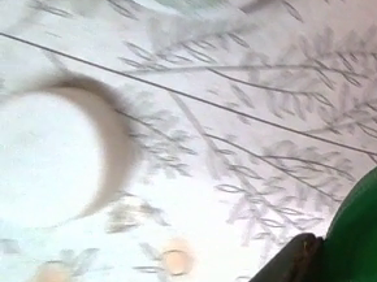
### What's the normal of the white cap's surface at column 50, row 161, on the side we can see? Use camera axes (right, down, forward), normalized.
(-0.39, 0.11, -0.91)

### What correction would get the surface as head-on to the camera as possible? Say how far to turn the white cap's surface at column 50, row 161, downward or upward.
turn it 9 degrees up

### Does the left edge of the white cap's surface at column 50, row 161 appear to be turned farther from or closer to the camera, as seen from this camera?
farther

